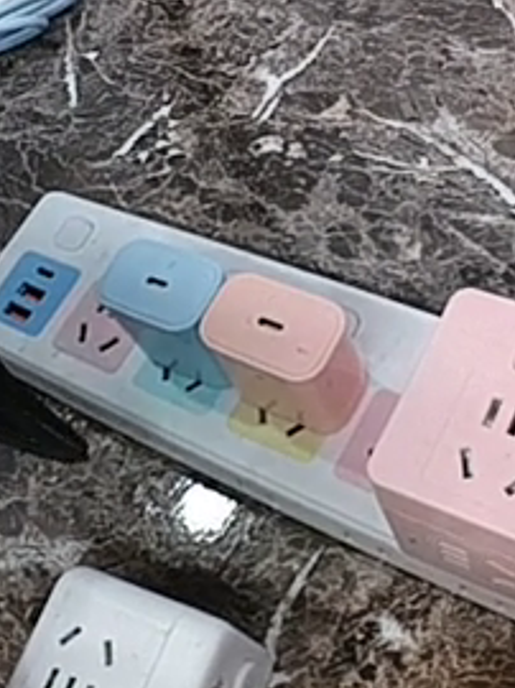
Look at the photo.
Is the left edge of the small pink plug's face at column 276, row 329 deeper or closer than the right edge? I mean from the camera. deeper
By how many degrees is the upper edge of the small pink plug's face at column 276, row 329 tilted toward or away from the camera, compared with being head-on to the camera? away by 27 degrees
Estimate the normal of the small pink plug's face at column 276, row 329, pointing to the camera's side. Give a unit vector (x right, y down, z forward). [-0.29, -0.42, -0.86]
